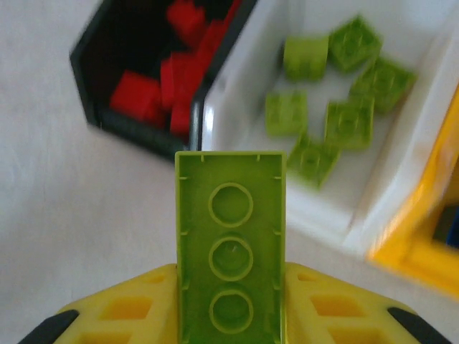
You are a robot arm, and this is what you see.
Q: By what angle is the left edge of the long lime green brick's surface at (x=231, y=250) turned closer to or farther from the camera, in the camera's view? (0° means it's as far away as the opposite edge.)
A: 1° farther
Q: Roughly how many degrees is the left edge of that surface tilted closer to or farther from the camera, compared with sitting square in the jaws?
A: 1° farther
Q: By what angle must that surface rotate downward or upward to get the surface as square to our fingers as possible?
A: turn it 27° down
